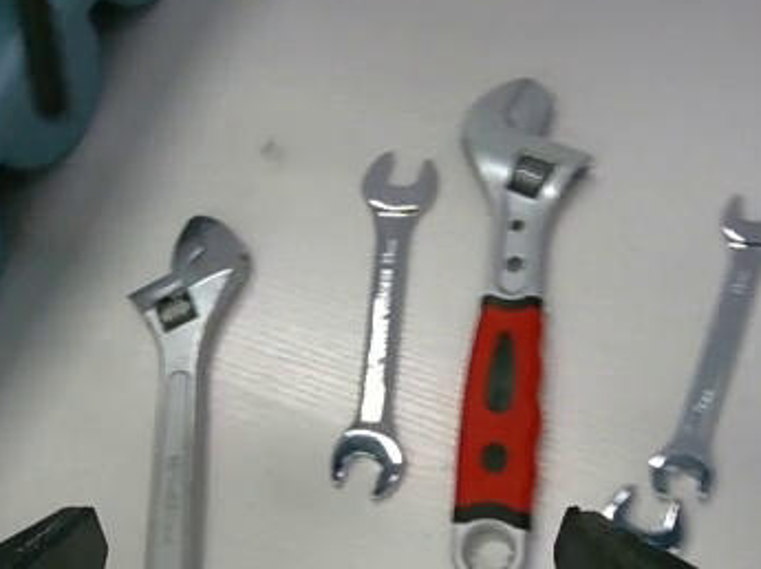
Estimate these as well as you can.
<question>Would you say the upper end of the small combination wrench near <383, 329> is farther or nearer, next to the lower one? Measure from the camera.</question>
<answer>farther</answer>
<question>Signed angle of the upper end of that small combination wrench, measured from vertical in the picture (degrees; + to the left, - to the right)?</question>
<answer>-6</answer>
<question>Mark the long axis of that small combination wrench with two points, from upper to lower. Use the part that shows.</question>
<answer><403, 154> and <364, 497></answer>
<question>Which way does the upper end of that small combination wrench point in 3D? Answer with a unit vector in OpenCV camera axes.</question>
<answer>x=0.10, y=-0.89, z=0.44</answer>
